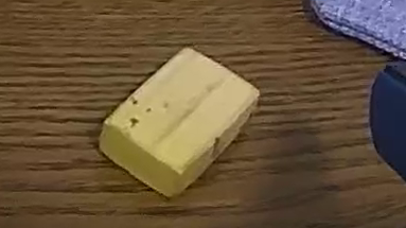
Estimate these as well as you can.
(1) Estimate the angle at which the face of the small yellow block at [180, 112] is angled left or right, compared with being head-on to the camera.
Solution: 12 degrees right
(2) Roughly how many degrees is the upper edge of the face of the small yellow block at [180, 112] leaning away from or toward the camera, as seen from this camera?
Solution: 37 degrees away
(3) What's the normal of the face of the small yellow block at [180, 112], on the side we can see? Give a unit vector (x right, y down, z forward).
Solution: (0.19, -0.60, -0.78)
